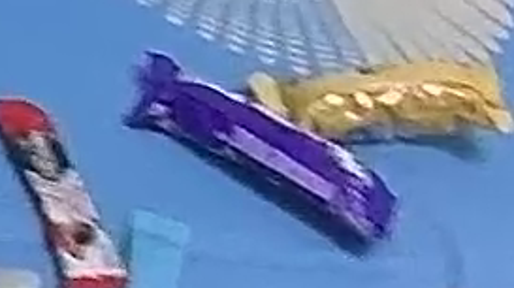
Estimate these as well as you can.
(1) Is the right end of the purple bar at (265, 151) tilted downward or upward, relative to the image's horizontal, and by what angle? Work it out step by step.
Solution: Ends: right (394, 229); left (133, 78)
Result: 30° down
